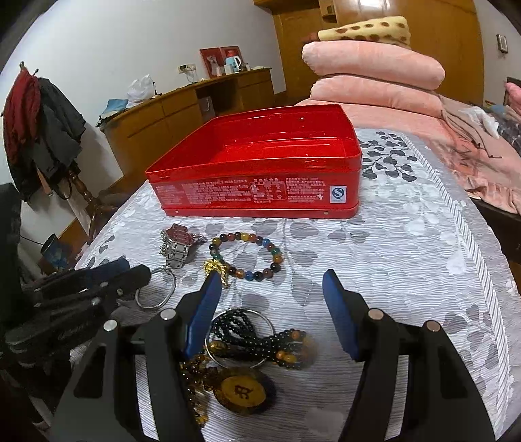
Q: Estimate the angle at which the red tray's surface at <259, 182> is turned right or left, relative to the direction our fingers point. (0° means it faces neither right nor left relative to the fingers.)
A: 13 degrees left
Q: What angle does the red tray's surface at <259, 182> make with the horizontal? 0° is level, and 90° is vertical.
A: 90 degrees
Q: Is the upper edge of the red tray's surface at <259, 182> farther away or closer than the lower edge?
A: closer
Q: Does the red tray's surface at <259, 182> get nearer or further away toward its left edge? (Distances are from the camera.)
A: further away
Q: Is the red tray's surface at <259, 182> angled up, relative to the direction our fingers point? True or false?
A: false
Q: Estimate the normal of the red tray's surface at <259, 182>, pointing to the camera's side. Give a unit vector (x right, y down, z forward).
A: [-0.24, 0.67, -0.70]
